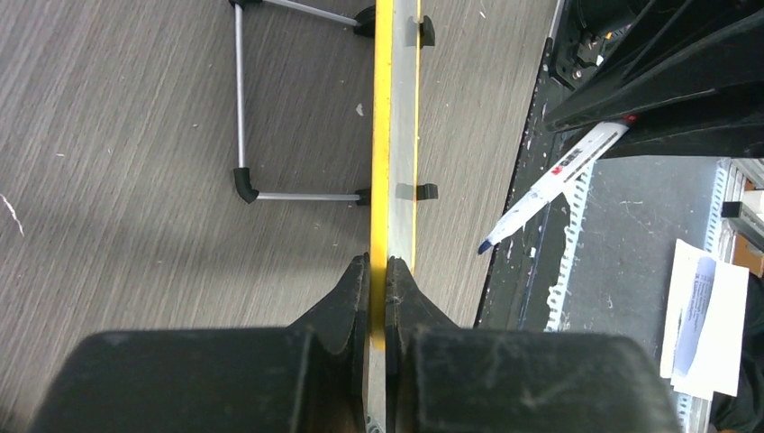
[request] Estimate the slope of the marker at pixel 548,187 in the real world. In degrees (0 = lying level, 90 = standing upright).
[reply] 19°
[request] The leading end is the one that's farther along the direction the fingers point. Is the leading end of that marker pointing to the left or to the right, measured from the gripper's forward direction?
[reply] to the right
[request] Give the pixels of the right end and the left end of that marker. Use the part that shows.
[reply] 628,111 and 478,253
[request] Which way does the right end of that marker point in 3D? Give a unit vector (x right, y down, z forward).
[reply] (0.73, -0.68, 0.04)
